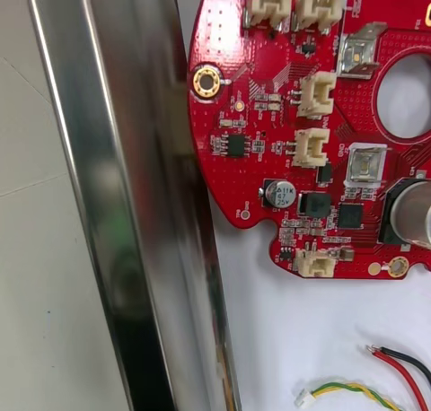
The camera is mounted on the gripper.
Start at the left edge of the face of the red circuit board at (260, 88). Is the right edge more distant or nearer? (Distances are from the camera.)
more distant
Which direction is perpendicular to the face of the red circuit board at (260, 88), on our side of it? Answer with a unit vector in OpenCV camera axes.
(0.11, 0.09, -0.99)
